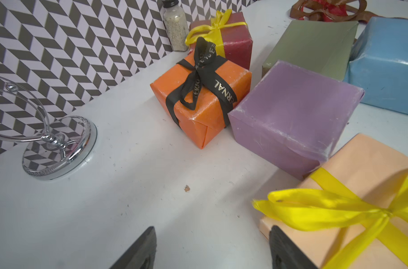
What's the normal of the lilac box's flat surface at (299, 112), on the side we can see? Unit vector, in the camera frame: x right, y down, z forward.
x=-0.15, y=-0.47, z=-0.87
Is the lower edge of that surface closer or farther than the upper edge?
Closer
